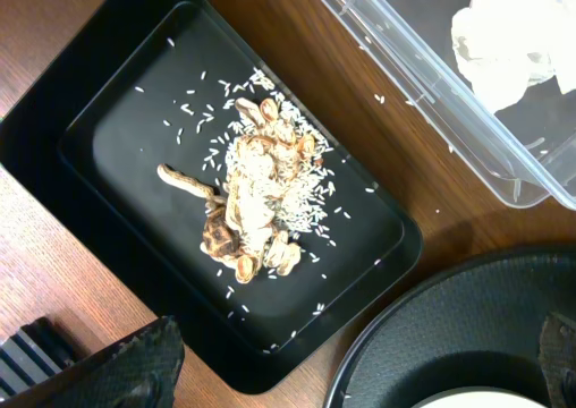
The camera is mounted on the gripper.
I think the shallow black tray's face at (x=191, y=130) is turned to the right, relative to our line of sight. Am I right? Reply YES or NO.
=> NO
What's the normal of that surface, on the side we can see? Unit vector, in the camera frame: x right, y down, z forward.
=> (-0.24, 0.12, -0.96)
